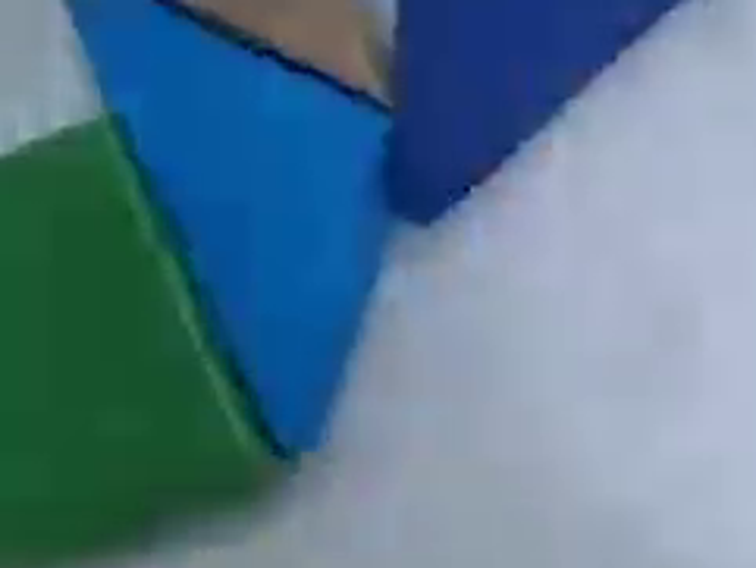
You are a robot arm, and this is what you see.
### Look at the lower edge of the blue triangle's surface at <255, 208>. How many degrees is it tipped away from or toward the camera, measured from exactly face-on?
4 degrees toward the camera

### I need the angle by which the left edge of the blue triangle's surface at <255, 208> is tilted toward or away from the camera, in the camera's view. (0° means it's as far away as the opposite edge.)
26 degrees away from the camera

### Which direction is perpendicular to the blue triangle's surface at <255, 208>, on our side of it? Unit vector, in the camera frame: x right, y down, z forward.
[-0.38, -0.03, -0.92]

